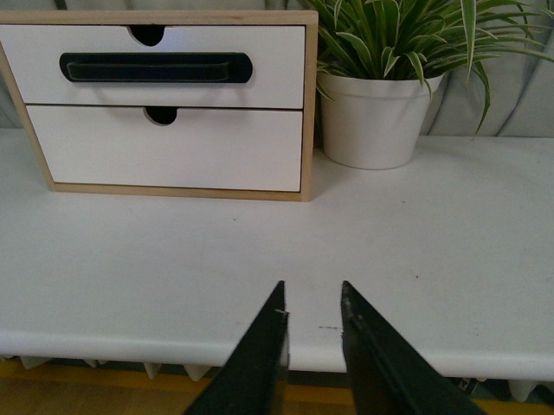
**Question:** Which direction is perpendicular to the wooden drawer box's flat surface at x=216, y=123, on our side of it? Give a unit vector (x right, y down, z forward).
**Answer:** [-0.07, 0.55, -0.84]

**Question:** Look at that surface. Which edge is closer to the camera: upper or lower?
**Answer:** the upper edge

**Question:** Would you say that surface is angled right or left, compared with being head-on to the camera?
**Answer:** left

